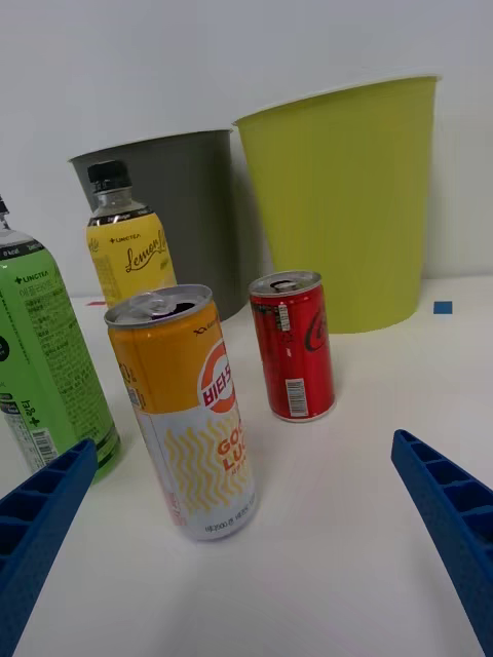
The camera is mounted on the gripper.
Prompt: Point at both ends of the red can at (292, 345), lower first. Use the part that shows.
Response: (304, 420) and (279, 272)

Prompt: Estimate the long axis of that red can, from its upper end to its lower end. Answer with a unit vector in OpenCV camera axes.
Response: [0.19, 0.91, 0.36]

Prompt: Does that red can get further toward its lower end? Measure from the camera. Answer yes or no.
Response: Yes.

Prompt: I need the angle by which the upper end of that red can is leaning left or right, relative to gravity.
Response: 1° left.

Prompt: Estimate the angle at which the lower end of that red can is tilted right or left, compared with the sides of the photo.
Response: 9° right.

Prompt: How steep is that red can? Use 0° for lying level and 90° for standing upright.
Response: 89°.

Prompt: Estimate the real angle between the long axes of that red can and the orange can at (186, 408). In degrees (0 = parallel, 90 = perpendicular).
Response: 1°.

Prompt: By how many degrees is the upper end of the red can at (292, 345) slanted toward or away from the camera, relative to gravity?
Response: 1° away from the camera.

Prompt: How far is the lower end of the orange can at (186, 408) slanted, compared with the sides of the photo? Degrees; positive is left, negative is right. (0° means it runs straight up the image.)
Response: -16

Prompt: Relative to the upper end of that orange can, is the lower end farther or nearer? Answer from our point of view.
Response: Farther.

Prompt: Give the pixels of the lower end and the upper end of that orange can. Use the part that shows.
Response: (222, 536) and (153, 291)

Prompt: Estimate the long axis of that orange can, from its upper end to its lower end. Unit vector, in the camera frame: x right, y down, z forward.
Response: [0.18, 0.91, 0.38]

